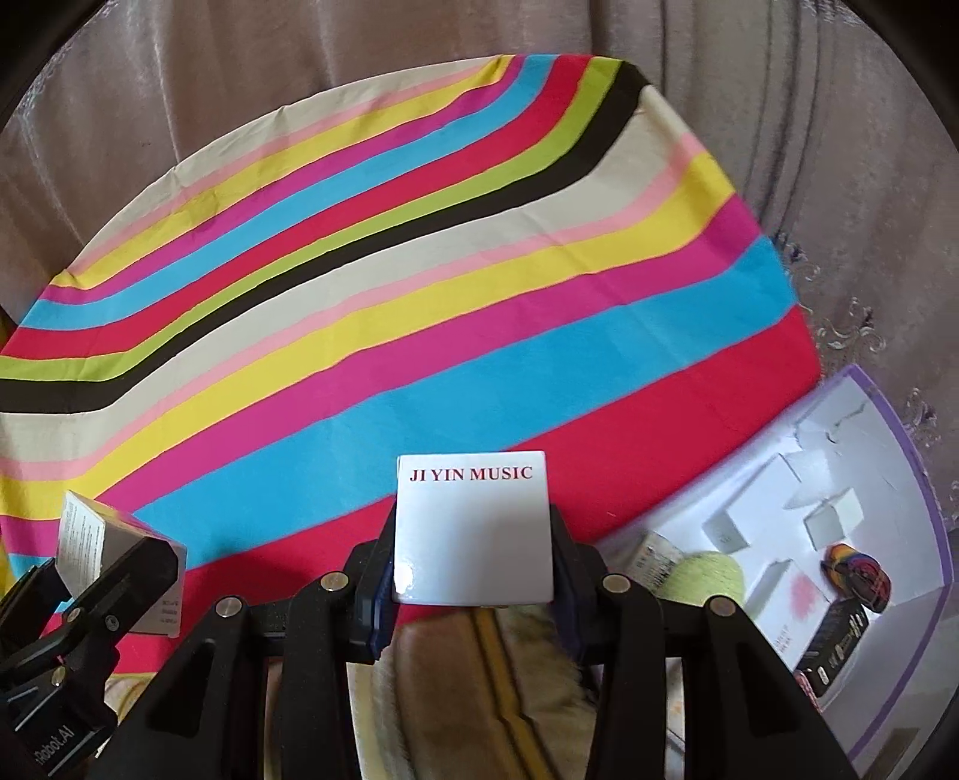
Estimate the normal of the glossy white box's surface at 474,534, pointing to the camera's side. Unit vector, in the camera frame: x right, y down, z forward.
x=-0.05, y=-0.48, z=-0.87
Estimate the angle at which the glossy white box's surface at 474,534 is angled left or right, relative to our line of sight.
left by 4°
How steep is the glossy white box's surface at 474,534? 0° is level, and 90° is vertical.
7°
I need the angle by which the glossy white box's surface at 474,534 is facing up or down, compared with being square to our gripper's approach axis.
up by 40°
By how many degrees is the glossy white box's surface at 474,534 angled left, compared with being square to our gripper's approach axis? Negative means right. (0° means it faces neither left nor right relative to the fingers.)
6
